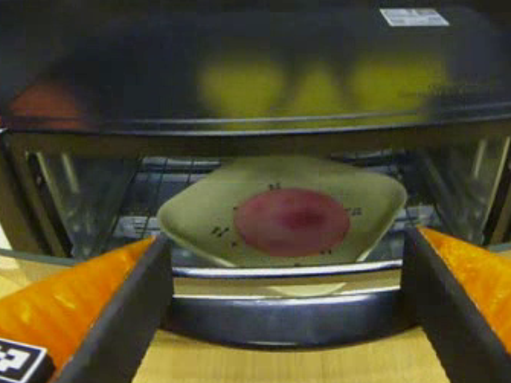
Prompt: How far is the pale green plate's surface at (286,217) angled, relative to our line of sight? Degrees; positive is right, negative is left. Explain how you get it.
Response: Normal (right, down, forward): [-0.03, -0.66, -0.75]
Result: 0

